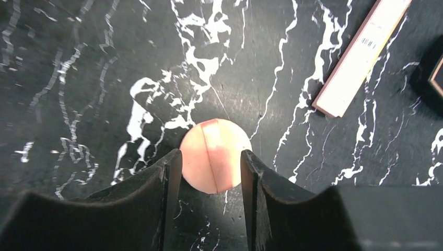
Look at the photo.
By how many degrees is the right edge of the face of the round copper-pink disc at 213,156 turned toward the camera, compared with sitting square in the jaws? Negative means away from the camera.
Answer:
-7
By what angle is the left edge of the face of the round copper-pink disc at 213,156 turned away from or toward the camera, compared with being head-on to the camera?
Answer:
6 degrees toward
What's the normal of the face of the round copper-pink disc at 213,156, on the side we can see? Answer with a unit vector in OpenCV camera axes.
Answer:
(0.14, 0.00, -0.99)
